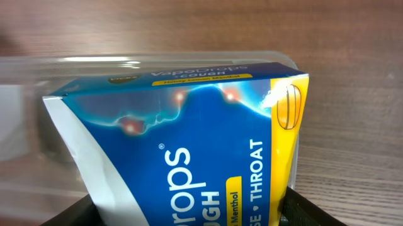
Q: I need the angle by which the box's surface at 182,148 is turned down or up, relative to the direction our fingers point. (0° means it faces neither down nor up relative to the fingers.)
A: Up by 10 degrees
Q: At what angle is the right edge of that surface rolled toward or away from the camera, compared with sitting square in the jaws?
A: Away by 4 degrees
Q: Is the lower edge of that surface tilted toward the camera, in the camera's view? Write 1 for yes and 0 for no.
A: 0
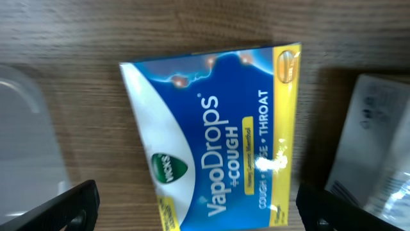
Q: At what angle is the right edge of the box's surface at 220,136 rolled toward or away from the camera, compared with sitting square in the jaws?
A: Away by 1 degree
